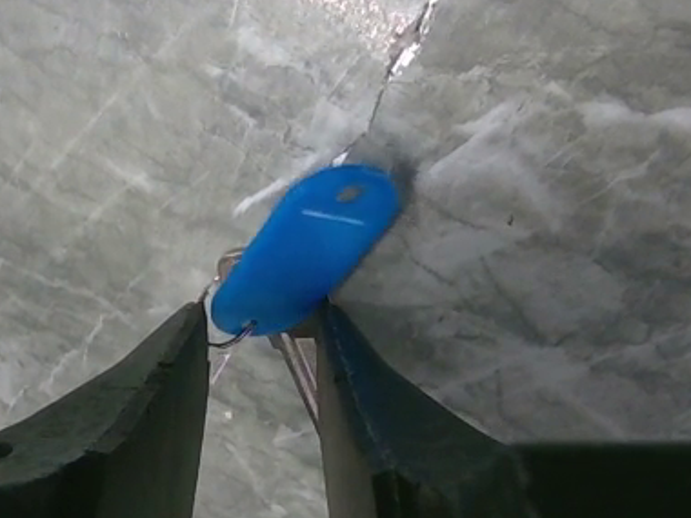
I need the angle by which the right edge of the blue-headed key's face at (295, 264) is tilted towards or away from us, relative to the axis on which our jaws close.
0°
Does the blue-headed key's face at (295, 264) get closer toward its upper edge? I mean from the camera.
yes
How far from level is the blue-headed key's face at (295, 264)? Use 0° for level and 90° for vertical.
28°
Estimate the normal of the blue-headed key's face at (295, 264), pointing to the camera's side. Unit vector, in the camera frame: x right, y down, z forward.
x=0.06, y=0.69, z=-0.72
